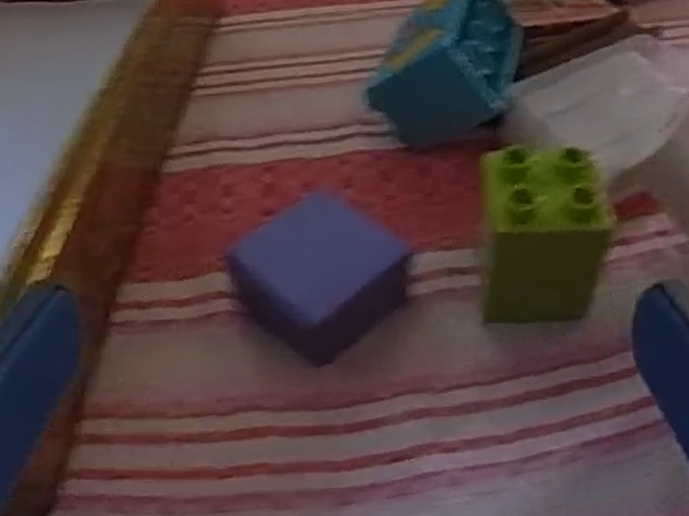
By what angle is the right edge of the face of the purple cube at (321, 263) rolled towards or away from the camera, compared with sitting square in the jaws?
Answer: 4° towards
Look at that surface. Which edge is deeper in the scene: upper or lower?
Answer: upper
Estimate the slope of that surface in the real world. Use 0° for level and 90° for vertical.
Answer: 1°
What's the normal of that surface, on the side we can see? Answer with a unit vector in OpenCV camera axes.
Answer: x=-0.07, y=-0.66, z=-0.74
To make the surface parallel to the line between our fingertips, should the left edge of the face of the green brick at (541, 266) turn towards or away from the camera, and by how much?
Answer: turn it 5° towards the camera
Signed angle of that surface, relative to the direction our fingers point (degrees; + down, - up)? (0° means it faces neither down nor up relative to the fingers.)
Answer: 18
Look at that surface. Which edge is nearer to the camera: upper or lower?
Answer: upper
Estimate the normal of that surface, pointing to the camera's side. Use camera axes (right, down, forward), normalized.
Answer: x=-0.09, y=0.73, z=-0.68
